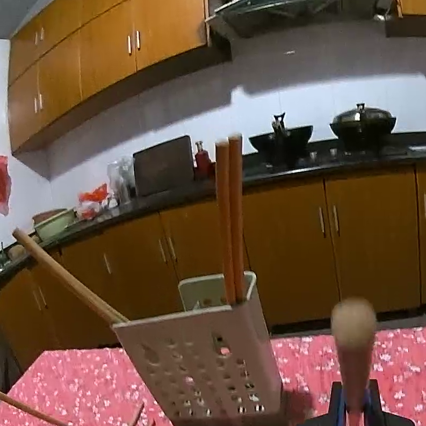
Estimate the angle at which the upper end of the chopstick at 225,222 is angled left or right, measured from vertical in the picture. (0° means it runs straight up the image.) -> Left by 3°.
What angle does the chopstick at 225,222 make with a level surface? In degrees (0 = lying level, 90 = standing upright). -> 62°.
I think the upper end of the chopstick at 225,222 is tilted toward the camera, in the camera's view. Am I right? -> Yep.
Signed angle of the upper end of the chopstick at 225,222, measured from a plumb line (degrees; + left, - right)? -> -8
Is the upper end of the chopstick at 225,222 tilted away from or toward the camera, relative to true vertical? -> Toward.
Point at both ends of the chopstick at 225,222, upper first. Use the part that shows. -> 223,139 and 232,304
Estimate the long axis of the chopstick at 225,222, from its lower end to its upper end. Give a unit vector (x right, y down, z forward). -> [-0.08, -0.81, -0.58]
